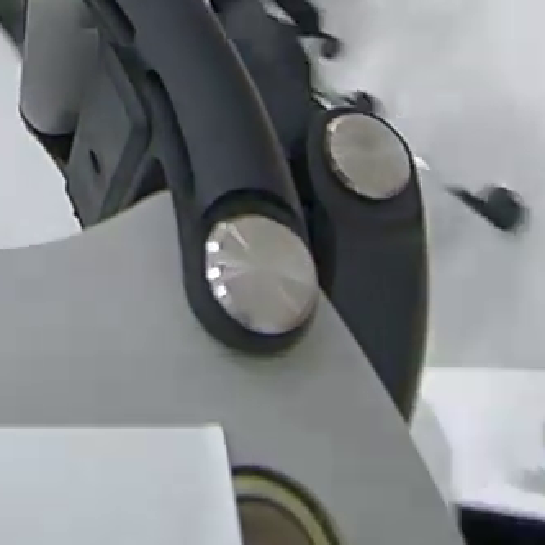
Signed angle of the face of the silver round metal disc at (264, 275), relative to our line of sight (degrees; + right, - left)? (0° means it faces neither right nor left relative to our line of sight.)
17

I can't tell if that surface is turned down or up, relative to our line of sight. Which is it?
up

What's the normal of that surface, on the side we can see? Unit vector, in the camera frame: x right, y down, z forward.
(0.27, -0.42, -0.87)

